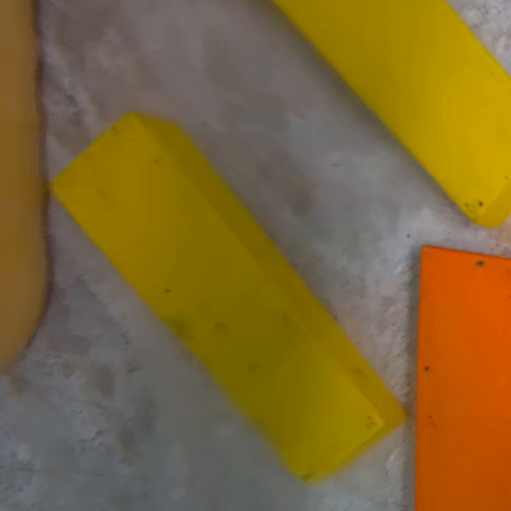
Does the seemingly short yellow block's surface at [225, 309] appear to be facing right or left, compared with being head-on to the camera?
Left

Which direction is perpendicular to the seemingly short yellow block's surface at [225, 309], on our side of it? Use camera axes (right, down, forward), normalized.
[-0.61, -0.01, -0.79]

